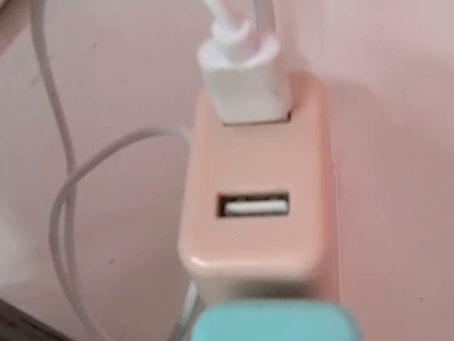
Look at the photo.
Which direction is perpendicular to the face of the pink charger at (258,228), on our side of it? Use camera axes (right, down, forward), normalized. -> x=-0.20, y=-0.50, z=-0.84
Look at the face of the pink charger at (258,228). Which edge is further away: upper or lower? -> The upper edge.
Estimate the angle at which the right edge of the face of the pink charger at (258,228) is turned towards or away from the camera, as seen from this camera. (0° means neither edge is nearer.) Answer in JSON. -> {"direction": "towards", "degrees": 10}
